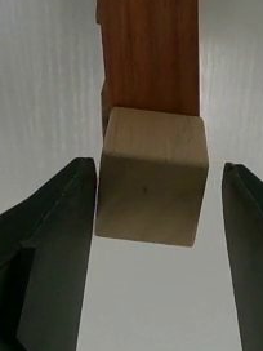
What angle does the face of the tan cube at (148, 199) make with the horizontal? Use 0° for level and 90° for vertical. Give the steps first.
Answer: Normal (right, down, forward): [-0.10, 0.50, -0.86]
Up: [-0.08, 0.54, -0.84]
Result: 3 deg
